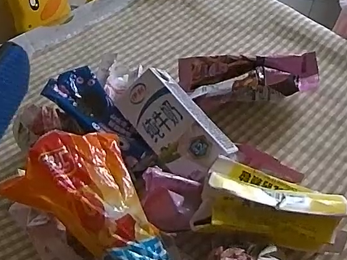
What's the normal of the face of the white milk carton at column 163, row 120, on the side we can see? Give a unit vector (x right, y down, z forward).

(-0.29, 0.04, -0.96)

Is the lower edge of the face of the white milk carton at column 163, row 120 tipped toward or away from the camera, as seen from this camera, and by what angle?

1 degree away

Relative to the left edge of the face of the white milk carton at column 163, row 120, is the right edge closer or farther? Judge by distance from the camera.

closer

